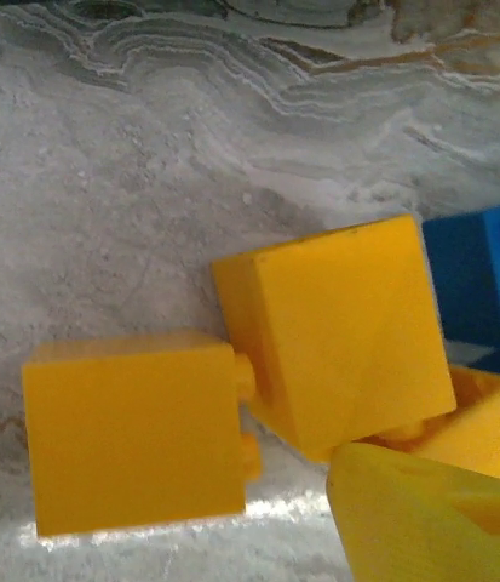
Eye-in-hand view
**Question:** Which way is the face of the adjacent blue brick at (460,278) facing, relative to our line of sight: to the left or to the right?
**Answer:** left

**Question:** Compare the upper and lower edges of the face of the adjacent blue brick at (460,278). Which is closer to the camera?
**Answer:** upper

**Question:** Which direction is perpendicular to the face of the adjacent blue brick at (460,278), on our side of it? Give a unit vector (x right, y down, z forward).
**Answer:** (-0.92, 0.22, -0.33)

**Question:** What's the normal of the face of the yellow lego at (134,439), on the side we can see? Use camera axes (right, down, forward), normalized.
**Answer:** (0.32, -0.01, -0.95)

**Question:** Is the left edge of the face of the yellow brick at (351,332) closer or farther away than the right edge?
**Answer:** closer

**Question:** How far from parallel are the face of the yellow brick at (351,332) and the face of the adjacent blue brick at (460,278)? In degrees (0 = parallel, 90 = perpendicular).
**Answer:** 88°

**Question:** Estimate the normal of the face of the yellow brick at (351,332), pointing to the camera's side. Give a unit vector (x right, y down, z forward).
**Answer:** (0.31, 0.01, -0.95)

